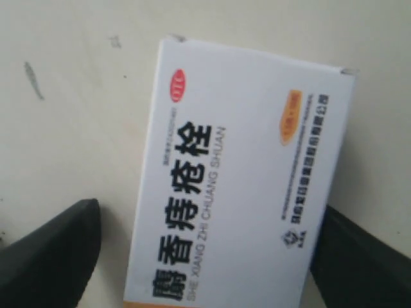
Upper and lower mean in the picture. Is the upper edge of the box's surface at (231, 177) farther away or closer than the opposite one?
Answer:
closer
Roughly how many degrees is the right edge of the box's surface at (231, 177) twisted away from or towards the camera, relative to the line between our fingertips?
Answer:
away from the camera by 6 deg
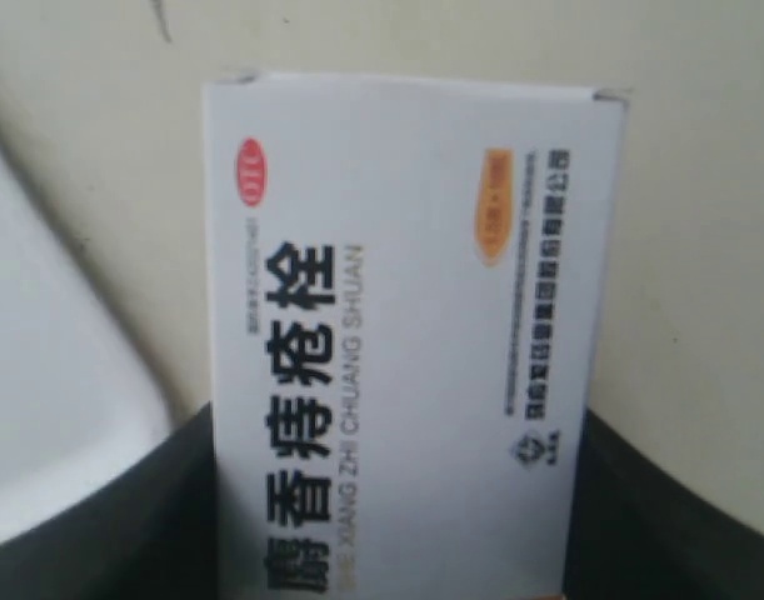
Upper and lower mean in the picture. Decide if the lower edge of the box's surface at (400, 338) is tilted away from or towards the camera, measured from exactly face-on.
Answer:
away from the camera
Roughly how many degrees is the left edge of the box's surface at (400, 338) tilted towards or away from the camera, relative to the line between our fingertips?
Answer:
towards the camera by 1 deg
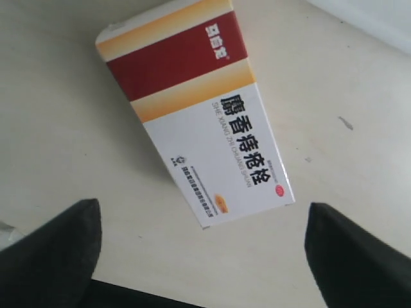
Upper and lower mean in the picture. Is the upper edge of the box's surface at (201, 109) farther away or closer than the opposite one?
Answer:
closer
